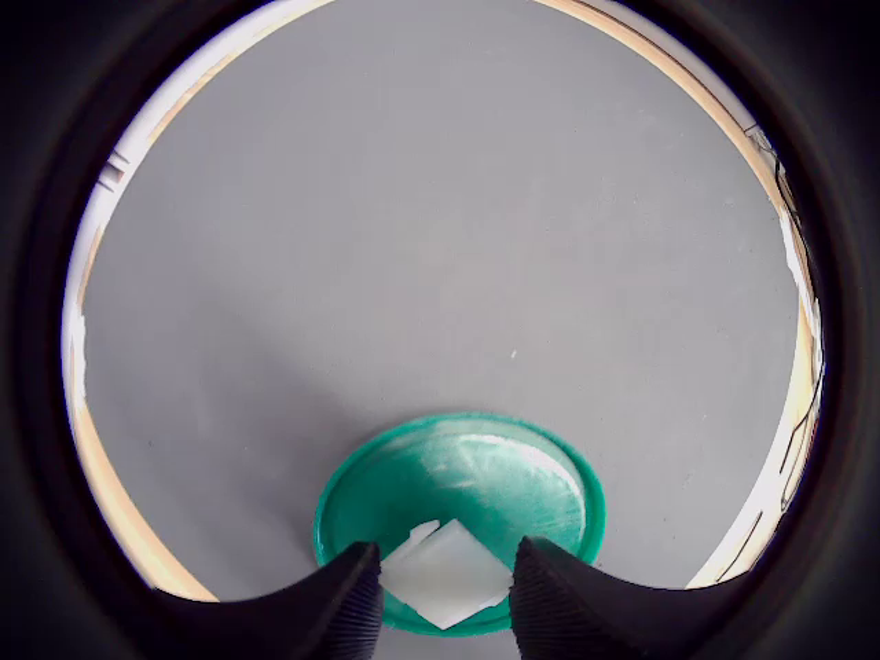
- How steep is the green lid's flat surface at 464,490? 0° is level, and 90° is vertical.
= 1°
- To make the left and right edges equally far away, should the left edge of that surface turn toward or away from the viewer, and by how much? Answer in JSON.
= {"turn": "away", "degrees": 5}
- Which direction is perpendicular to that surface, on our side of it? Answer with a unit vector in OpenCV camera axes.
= x=0.02, y=-0.08, z=-1.00
